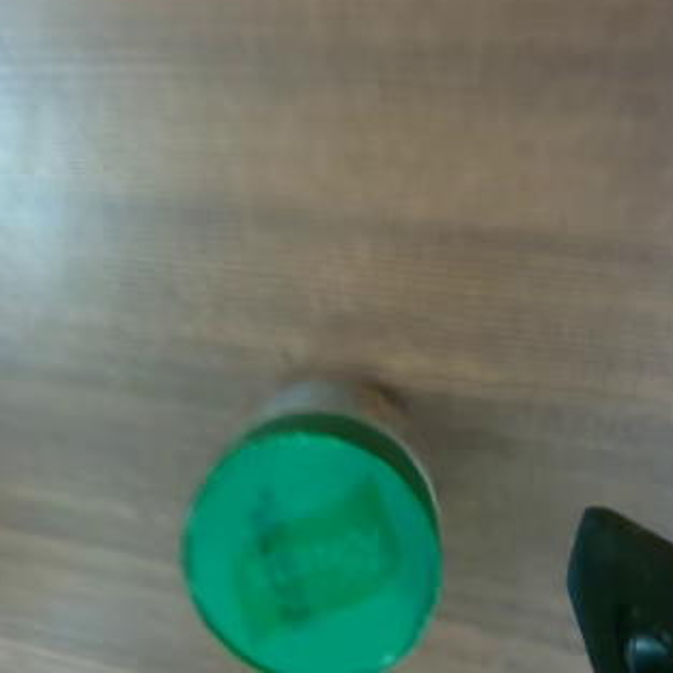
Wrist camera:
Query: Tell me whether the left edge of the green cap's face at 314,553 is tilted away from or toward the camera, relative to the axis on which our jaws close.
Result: Away
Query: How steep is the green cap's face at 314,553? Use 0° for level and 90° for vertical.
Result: 5 degrees
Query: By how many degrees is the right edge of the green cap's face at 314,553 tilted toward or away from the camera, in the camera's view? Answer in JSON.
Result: {"direction": "toward", "degrees": 4}
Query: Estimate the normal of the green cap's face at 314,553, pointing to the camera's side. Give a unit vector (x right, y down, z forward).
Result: x=-0.03, y=0.03, z=-1.00
